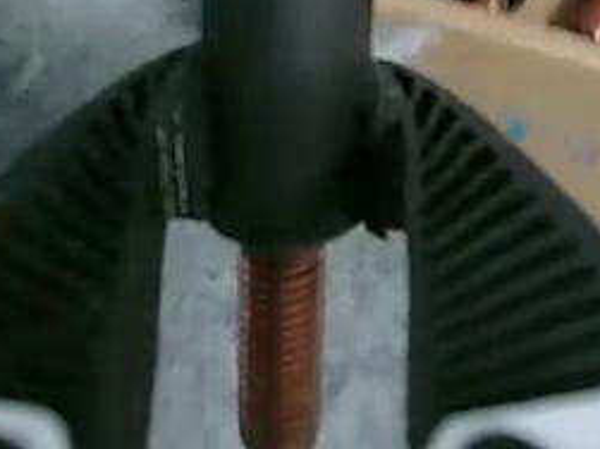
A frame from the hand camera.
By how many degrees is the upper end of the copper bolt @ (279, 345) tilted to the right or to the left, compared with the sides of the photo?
right by 3 degrees
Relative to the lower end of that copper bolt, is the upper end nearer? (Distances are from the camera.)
yes
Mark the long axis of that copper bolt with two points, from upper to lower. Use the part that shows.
(284, 248) and (274, 448)
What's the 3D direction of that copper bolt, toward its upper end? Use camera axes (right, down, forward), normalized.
(0.04, -0.81, -0.58)
